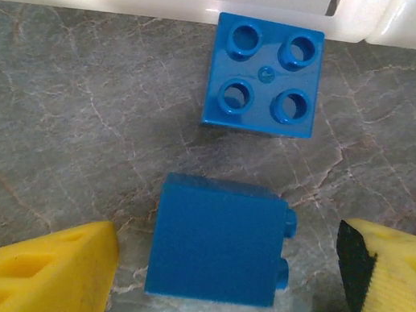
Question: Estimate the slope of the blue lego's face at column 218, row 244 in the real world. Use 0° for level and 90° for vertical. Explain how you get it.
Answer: Normal (right, down, forward): (0.06, 0.05, -1.00)
Up: (0.06, 0.06, -1.00)
Result: 1 degree

